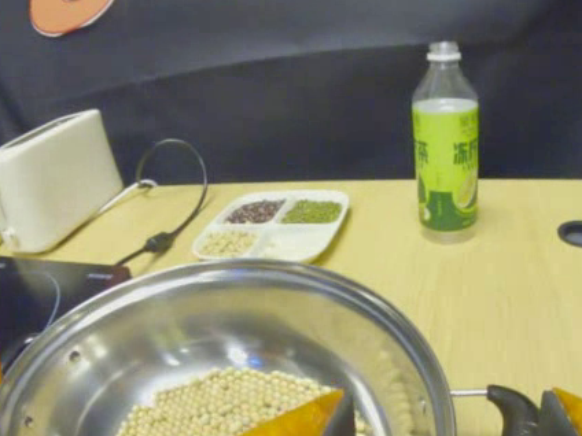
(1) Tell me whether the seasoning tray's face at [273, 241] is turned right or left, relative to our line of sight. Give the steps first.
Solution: Normal (right, down, forward): x=-0.18, y=-0.86, z=-0.47
Result: left
